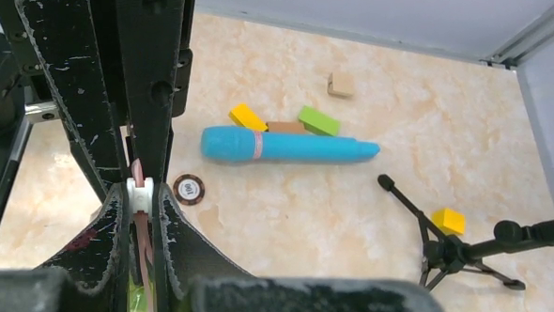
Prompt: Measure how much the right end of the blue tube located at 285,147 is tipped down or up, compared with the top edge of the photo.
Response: 4° down.

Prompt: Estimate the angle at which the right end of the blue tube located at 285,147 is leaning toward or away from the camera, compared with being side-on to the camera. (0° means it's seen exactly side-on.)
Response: 28° away.

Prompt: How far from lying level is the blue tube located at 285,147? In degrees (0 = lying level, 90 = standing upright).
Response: 5°.

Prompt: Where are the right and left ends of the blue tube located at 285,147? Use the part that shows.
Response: 379,154 and 201,142

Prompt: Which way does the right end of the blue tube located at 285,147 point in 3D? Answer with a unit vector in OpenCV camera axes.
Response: (0.90, 0.05, 0.43)

